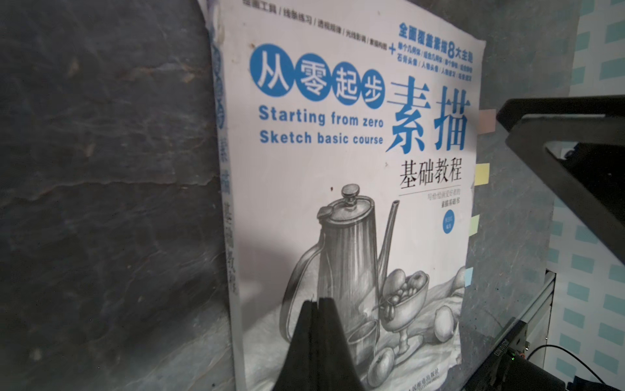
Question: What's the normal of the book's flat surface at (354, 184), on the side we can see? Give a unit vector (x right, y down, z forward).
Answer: (0.49, 0.16, -0.86)

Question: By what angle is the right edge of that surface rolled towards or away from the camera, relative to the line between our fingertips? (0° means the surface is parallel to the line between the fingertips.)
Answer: away by 30°

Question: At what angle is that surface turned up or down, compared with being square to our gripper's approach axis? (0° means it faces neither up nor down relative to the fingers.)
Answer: up by 18°

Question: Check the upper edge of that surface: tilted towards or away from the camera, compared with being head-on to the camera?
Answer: towards

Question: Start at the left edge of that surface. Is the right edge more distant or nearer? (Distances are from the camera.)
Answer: more distant

